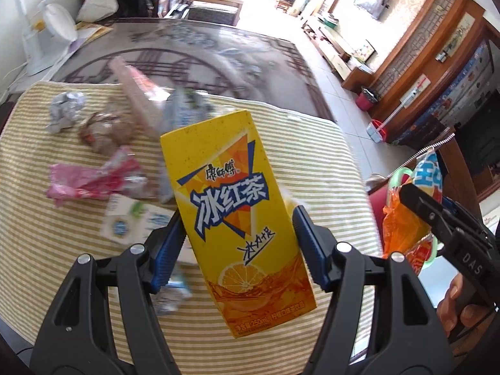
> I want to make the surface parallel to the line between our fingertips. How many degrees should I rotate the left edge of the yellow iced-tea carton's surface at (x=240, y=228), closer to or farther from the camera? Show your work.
Normal (right, down, forward): x=0.12, y=-0.07, z=-0.99
Line between the fingertips: x=1.00, y=0.00, z=0.06
Result: Turn it 4° farther from the camera
